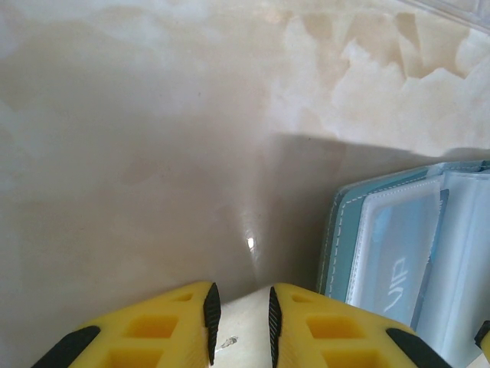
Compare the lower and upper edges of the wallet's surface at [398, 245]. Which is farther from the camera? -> The lower edge.
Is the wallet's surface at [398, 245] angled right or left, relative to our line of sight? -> Right.
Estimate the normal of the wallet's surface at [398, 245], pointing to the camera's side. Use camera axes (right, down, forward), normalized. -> (0.55, 0.24, -0.80)
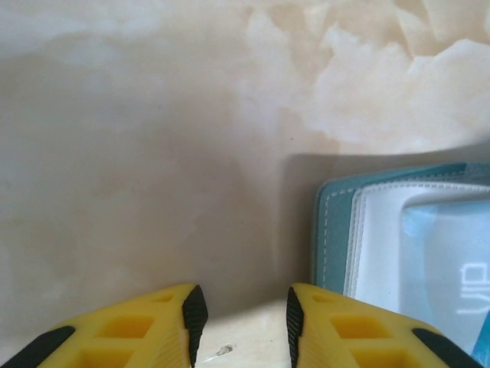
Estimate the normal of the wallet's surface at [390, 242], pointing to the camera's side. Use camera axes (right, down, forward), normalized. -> (0.24, 0.27, -0.93)
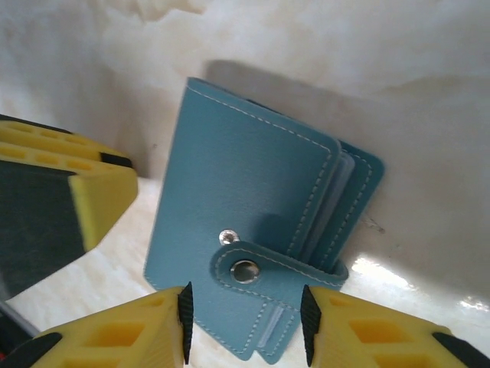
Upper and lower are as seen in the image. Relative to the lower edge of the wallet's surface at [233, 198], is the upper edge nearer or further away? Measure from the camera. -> Nearer.
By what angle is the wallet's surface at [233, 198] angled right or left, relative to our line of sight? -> 33 degrees left.
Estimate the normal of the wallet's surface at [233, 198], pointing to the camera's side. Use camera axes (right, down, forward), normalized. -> (-0.50, 0.21, -0.84)
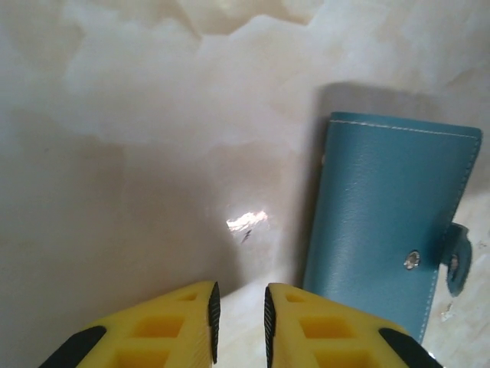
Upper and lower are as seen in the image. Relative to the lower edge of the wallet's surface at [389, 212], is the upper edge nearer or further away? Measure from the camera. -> Nearer.
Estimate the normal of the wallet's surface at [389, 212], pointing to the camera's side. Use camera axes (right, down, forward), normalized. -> (0.41, 0.25, -0.88)
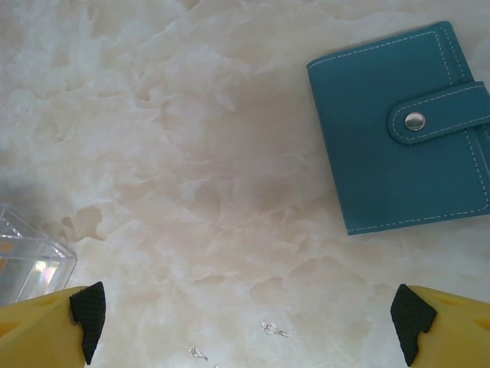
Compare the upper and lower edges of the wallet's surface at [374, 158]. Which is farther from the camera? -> The upper edge.
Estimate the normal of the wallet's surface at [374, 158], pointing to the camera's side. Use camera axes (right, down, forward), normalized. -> (-0.30, -0.16, -0.94)
